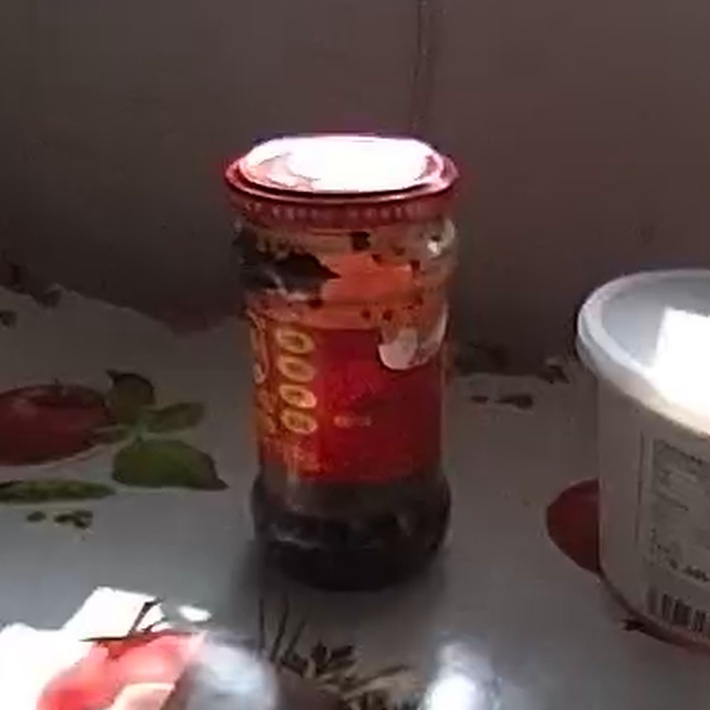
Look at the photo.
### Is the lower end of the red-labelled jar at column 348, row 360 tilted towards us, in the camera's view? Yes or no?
No

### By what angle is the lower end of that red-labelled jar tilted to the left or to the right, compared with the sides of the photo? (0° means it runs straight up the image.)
Left by 1°

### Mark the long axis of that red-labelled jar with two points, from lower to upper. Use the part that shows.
column 343, row 588 and column 351, row 134

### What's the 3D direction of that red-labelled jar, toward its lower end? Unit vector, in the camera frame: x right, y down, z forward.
(-0.03, 0.90, 0.43)

